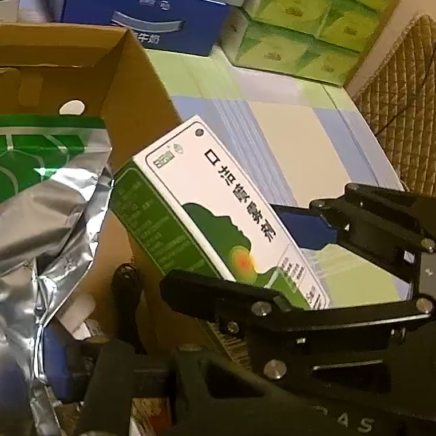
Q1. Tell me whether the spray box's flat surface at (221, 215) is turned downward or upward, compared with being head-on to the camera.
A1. upward

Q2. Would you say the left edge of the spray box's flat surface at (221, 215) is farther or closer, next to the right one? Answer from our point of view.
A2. closer

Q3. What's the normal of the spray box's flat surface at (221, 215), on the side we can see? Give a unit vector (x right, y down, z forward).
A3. [0.65, -0.42, -0.63]

